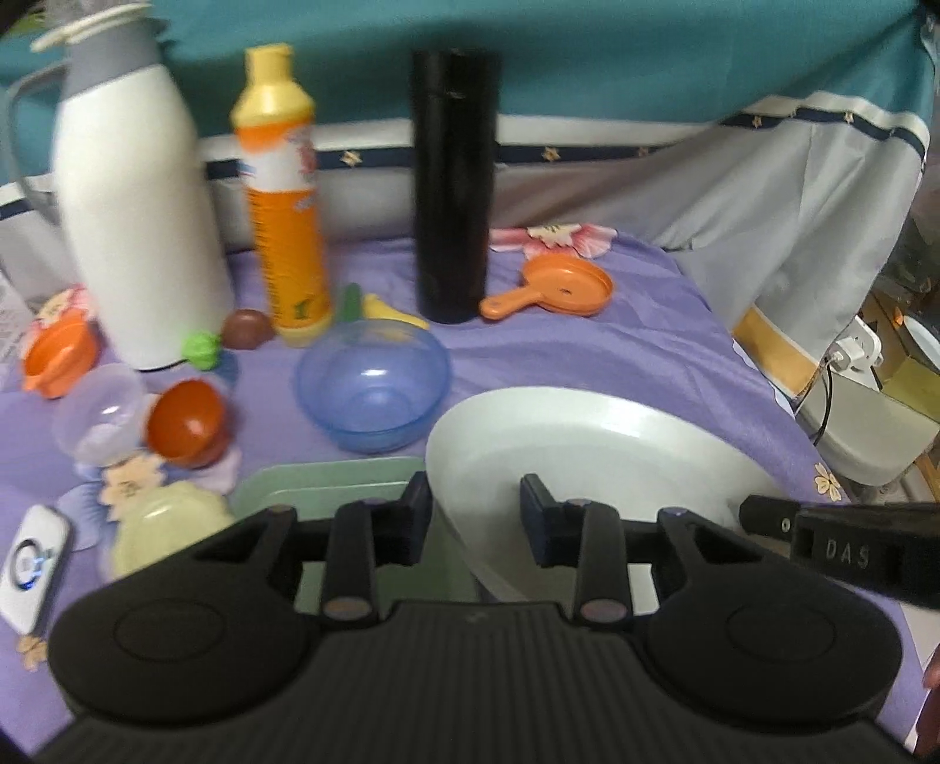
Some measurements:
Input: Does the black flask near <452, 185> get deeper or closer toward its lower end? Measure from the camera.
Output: Deeper
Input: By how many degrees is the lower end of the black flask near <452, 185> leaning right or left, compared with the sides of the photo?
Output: Left by 1°
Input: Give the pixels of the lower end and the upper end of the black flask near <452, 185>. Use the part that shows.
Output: <452, 323> and <454, 50>
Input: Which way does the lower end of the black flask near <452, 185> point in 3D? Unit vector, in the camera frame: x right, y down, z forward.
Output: (-0.02, 0.72, 0.69)
